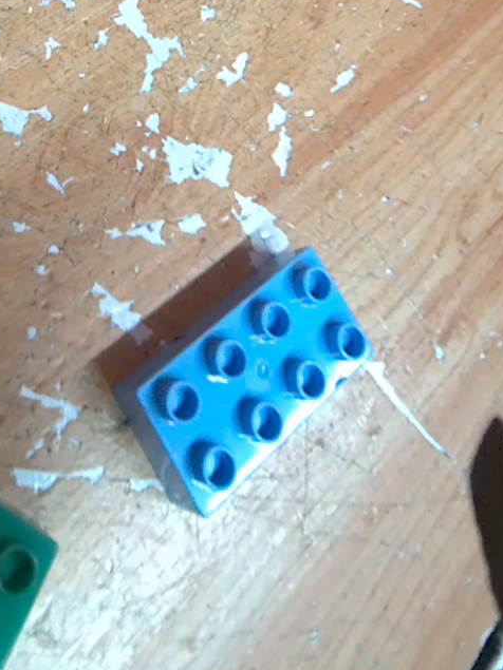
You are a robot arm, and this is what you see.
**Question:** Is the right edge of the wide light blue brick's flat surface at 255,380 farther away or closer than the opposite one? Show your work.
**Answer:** Normal (right, down, forward): [0.42, -0.08, -0.90]
Result: farther away

